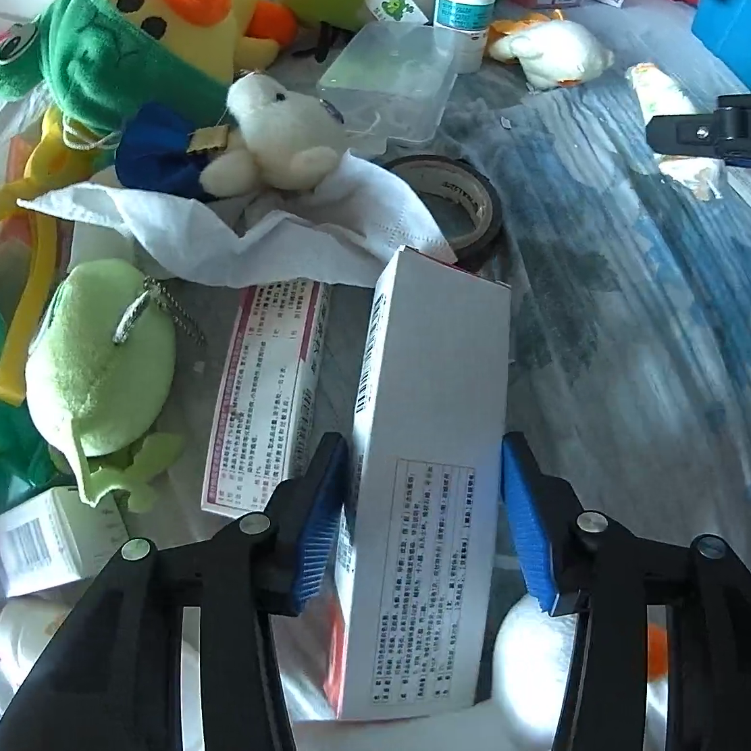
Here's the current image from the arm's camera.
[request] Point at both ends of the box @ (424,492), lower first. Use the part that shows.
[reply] (400,726) and (444,252)
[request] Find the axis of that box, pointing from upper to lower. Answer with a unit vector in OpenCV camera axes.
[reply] (-0.12, 0.96, -0.24)
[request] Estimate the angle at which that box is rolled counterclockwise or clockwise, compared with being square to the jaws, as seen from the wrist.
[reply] 6° CW
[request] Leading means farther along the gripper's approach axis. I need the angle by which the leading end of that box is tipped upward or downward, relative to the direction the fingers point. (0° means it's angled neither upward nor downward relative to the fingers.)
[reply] 54° up
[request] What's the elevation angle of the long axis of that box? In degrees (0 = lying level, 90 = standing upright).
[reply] 3°
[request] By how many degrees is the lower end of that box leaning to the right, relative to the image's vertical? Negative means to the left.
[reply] -5
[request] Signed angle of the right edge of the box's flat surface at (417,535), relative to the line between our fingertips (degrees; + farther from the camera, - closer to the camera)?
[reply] 14
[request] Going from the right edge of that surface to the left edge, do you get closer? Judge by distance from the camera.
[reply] Yep
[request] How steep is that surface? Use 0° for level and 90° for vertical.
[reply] 12°
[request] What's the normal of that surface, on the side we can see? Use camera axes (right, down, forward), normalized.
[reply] (0.15, -0.20, -0.97)
